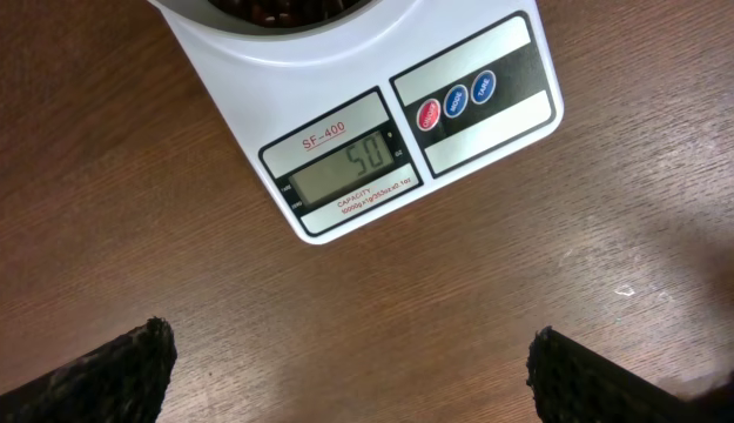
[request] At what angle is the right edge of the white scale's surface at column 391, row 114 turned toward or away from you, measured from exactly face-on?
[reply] away by 7 degrees
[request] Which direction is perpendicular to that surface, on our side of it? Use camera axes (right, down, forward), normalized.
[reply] [0.05, 0.36, -0.93]
